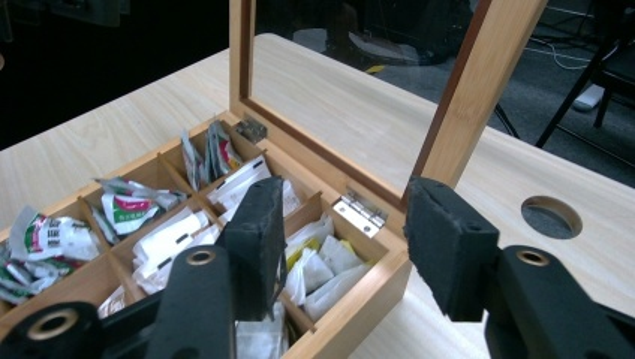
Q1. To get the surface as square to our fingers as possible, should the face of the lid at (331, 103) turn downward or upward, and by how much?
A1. turn it 8° upward

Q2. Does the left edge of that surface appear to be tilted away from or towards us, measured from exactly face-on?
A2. away from us

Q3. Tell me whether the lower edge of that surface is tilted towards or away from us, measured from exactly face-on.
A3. away from us

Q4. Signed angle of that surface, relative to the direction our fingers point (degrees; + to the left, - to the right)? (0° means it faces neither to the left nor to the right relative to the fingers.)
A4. 45

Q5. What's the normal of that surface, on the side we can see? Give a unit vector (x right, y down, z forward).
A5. [-0.70, 0.30, -0.65]

